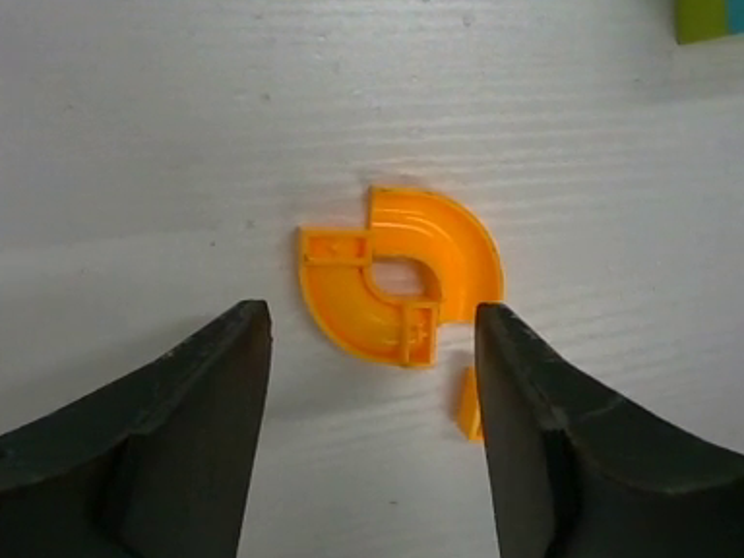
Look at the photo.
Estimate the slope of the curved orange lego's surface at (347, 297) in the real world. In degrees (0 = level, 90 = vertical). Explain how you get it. Normal (right, down, forward): [0.18, 0.14, -0.97]
Up: [0.20, 0.17, -0.96]
Result: 2 degrees.
